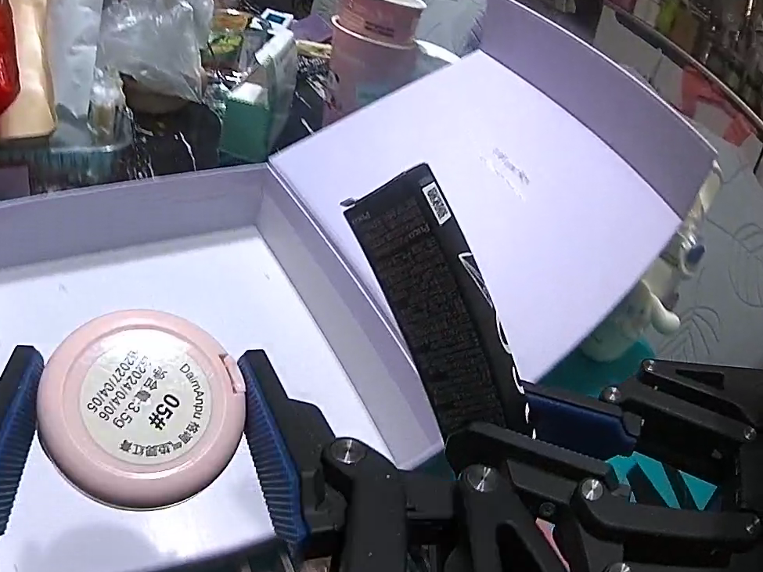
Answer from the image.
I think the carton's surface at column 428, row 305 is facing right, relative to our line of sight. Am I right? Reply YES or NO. NO
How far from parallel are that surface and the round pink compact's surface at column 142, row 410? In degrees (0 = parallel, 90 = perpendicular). 71°
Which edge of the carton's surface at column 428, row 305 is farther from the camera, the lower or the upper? Lower
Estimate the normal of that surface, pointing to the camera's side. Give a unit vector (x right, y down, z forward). [-0.36, 0.32, -0.88]
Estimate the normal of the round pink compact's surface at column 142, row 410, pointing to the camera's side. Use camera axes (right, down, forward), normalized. [0.44, -0.50, -0.74]
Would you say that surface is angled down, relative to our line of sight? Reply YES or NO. NO
